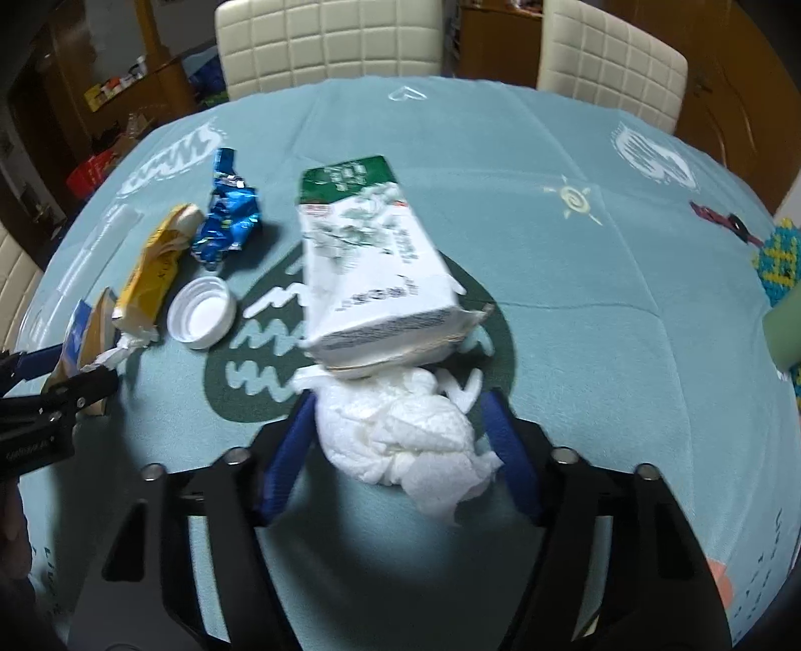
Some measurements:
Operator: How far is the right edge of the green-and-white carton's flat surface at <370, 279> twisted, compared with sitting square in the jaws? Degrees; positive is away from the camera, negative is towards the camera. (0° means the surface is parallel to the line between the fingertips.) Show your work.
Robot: Normal (right, down, forward): x=-0.05, y=-0.57, z=-0.82
Line between the fingertips: x=1.00, y=0.00, z=0.01
Result: -3
